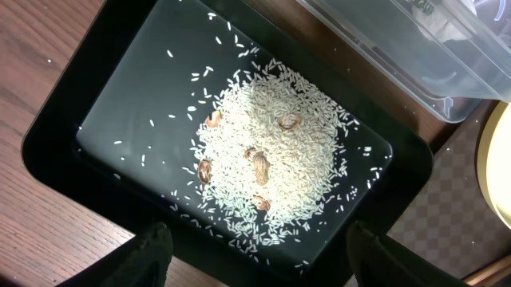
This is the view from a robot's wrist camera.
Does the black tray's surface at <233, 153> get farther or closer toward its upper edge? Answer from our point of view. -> Closer.
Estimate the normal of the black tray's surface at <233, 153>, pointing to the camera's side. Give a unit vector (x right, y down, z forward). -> (0.07, 0.18, -0.98)
